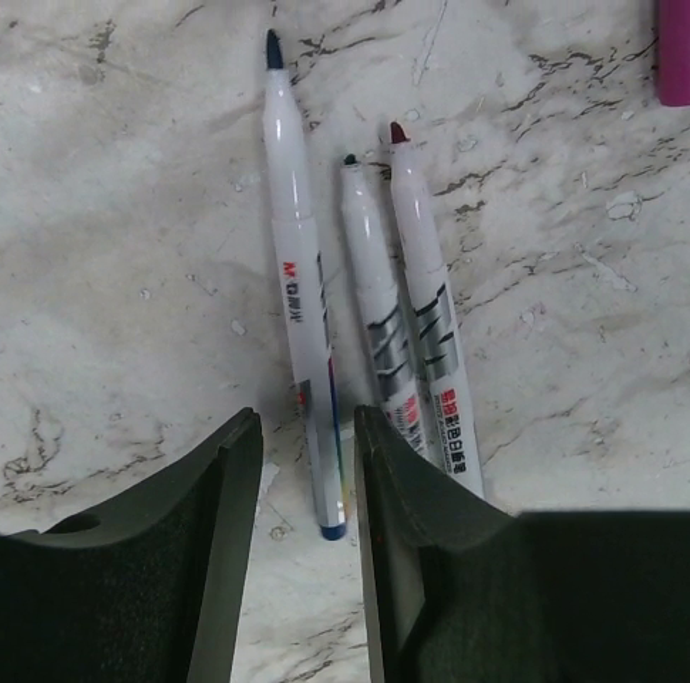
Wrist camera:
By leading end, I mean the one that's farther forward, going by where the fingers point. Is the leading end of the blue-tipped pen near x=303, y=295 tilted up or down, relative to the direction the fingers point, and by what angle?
65° up

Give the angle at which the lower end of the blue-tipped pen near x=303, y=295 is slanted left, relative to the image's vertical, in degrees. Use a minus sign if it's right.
-8

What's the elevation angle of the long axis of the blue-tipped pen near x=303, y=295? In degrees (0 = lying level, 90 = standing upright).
5°

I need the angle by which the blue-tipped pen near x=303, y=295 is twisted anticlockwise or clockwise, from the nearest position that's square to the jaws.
6° anticlockwise

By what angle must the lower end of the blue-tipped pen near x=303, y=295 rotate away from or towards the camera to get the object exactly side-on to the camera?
turn it 23° towards the camera

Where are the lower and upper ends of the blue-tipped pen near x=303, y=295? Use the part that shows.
x=336, y=540 and x=267, y=30

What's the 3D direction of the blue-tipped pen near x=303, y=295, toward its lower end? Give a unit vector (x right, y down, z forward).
x=0.09, y=0.91, z=0.41

